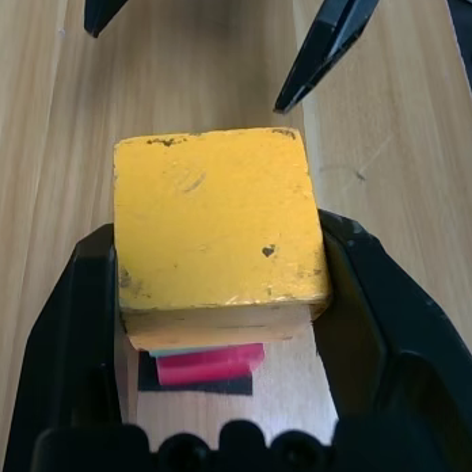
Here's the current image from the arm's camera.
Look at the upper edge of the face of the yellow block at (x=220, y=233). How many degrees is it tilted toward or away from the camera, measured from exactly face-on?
away from the camera by 22 degrees
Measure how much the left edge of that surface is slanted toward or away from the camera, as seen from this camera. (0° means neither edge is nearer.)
toward the camera by 2 degrees
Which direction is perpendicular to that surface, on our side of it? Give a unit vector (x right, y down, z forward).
(0.06, -0.37, -0.93)
